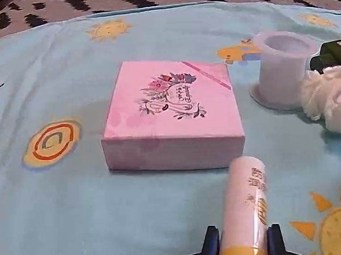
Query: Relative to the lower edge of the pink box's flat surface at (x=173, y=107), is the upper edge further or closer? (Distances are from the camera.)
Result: further
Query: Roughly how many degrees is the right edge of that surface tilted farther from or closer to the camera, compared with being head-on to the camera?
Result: 0°
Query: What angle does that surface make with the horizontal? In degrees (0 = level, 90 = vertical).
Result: 7°
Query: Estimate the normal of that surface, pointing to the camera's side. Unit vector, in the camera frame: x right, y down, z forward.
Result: x=-0.01, y=-0.71, z=-0.70
